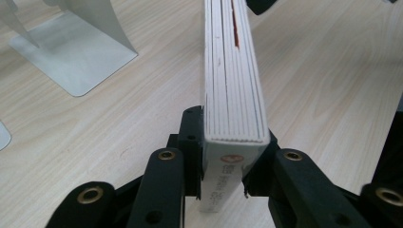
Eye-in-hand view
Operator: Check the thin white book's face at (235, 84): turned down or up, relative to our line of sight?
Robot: up
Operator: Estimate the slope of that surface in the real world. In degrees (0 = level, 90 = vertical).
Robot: 1°
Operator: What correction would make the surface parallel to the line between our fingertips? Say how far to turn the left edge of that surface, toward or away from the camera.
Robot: turn it away from the camera by 3°
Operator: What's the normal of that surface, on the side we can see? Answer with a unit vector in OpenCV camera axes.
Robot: [0.06, -0.54, -0.84]
